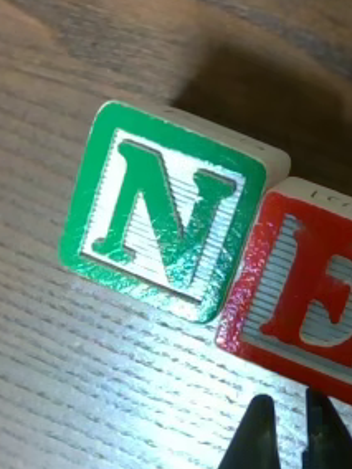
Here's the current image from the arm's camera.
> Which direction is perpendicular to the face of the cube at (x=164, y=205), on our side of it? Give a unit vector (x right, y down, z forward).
(-0.31, 0.16, -0.94)
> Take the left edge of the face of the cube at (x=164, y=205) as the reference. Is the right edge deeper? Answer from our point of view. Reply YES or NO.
NO
